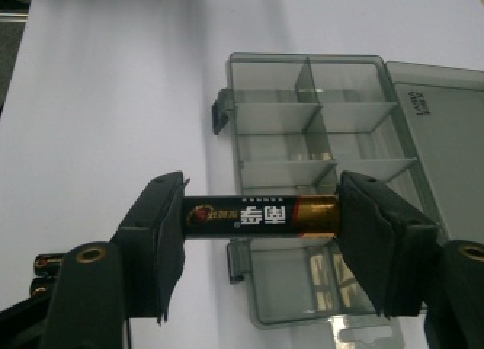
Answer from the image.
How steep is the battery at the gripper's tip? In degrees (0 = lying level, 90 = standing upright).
3°.
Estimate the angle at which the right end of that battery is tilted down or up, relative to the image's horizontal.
0°.
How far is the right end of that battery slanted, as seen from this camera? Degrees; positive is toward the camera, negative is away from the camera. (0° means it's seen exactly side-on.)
-7
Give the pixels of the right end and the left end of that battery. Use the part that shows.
[338, 218] and [182, 218]
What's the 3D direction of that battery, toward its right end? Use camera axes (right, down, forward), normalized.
x=1.00, y=0.01, z=0.07
